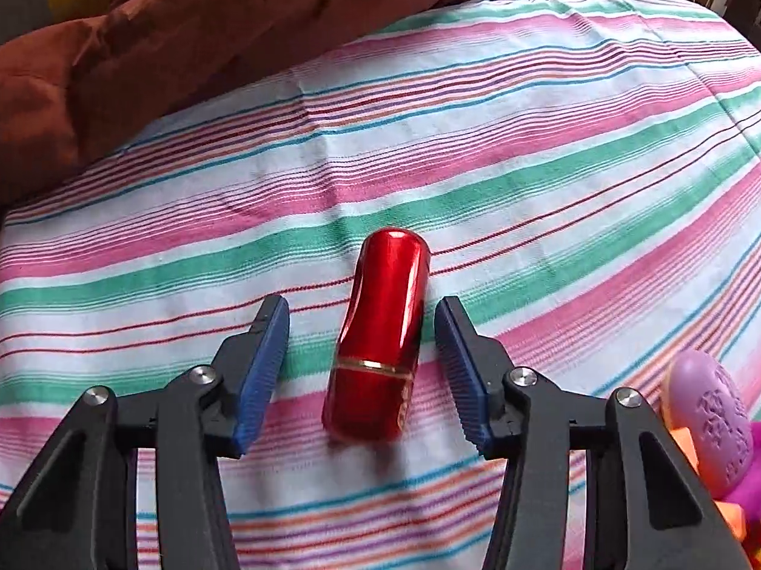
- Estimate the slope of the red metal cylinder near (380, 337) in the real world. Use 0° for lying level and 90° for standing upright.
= 2 degrees
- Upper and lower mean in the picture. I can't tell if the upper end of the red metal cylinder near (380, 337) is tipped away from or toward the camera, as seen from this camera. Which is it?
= away
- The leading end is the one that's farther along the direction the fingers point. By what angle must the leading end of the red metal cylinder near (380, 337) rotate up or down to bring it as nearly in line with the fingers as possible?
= turn it down by 42 degrees
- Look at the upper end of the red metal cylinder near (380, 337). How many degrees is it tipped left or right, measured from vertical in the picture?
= right by 11 degrees
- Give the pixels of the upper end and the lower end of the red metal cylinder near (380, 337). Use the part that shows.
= (400, 229) and (358, 443)
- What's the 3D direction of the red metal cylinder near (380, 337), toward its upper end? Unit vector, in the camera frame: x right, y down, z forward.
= [0.17, -0.92, 0.36]
